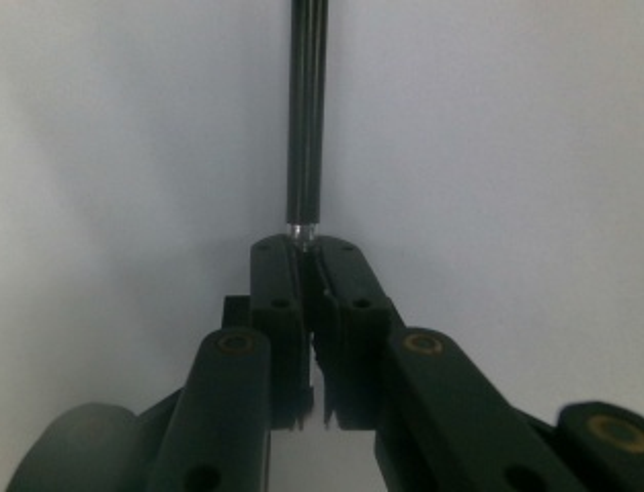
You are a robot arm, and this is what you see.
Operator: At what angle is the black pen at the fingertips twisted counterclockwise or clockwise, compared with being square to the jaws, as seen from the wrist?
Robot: 1 deg clockwise
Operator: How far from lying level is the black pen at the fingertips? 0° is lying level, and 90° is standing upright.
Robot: 2 deg
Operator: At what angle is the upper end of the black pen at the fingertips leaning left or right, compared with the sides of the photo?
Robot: 3 deg right
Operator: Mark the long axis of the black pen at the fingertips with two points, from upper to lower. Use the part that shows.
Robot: (312, 0) and (300, 247)
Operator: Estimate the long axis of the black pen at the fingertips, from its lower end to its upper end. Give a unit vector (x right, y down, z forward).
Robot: x=0.06, y=-0.98, z=-0.19
